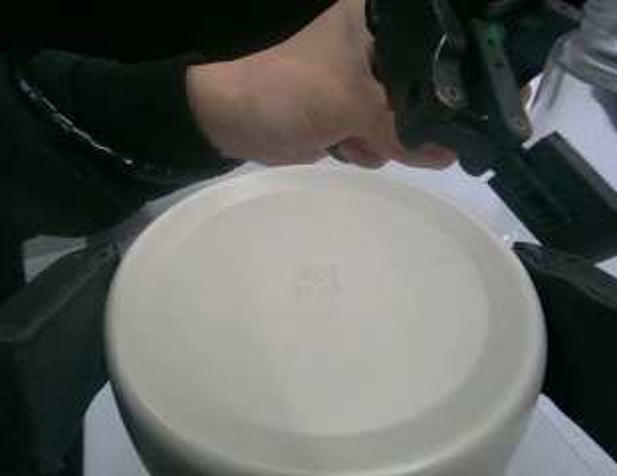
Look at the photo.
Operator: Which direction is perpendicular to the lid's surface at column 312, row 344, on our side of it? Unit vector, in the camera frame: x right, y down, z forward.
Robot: x=0.04, y=-0.70, z=-0.71
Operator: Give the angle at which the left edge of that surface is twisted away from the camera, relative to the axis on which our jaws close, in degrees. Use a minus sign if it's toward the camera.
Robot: 2
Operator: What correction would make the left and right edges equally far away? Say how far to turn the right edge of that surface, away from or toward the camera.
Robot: turn it toward the camera by 3 degrees
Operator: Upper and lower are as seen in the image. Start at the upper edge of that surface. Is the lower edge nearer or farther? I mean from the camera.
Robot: nearer
